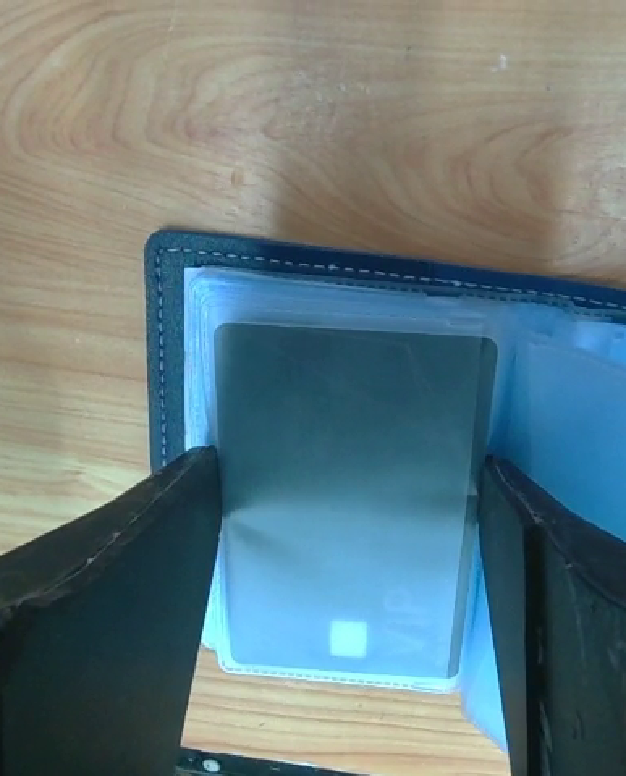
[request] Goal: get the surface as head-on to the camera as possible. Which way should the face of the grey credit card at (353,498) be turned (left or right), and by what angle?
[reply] Turn it right by 6 degrees.
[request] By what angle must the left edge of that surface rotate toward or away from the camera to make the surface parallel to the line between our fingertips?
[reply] Turn it toward the camera by 2 degrees.
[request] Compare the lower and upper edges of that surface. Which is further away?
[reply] Lower.
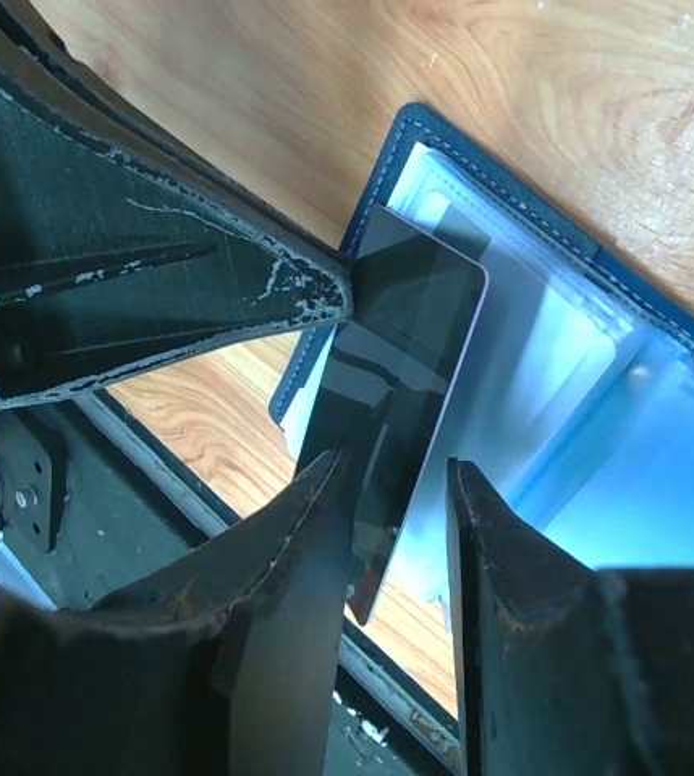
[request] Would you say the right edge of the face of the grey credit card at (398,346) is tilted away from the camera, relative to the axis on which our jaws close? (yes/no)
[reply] No.
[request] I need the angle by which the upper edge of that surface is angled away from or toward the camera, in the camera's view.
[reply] Toward by 4 degrees.
